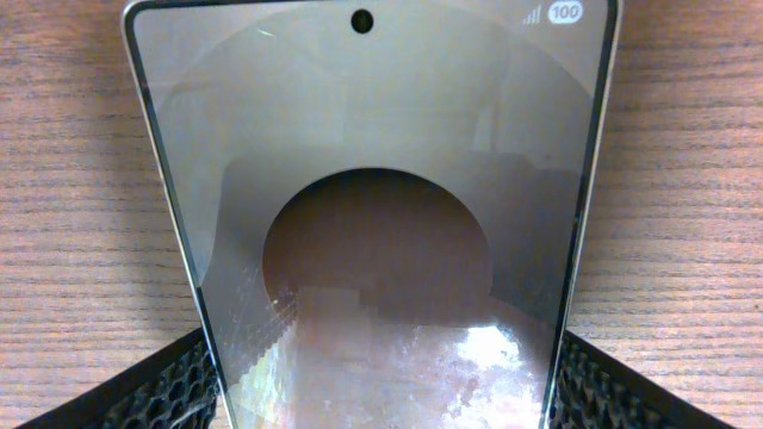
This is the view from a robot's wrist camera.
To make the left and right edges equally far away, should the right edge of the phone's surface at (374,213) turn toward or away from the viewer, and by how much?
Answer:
turn it 3 deg away from the viewer
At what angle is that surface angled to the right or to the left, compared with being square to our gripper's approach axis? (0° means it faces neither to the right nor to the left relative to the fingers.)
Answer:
1 deg to the left
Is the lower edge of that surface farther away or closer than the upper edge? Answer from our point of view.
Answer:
farther away
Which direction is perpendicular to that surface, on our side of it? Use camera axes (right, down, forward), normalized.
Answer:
x=-0.03, y=0.37, z=-0.93
